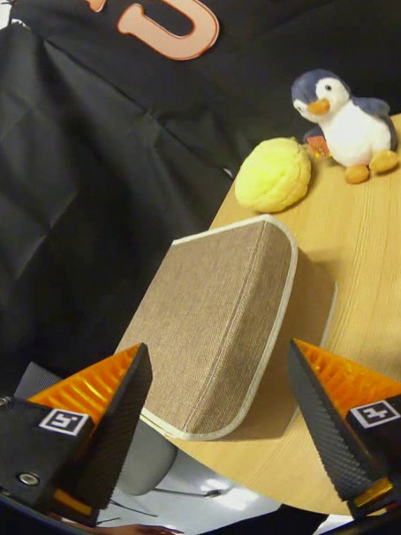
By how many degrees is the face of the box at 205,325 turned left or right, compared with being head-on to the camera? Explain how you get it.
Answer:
Normal (right, down, forward): [-0.71, -0.47, -0.52]
Result: 48° left
